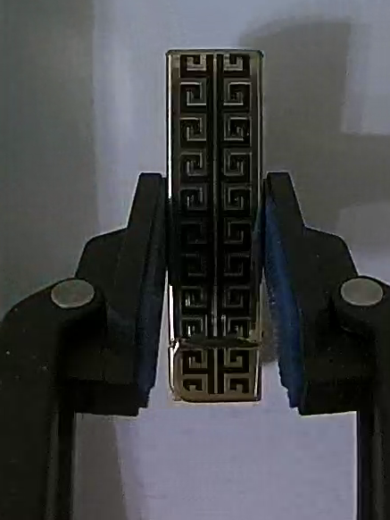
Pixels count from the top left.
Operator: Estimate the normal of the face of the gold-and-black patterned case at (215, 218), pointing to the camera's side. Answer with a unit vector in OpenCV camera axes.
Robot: x=-0.07, y=0.26, z=-0.96
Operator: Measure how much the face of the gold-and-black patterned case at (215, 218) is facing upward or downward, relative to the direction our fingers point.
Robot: 22° upward
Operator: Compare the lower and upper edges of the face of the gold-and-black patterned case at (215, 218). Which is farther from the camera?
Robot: The lower edge
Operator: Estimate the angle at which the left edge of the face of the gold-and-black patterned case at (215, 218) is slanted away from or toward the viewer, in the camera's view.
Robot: 2° away from the viewer
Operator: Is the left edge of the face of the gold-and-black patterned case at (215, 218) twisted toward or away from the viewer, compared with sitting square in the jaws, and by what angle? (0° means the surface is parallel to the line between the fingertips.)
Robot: 3° away from the viewer
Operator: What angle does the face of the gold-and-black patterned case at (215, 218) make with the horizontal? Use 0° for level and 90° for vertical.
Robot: 14°
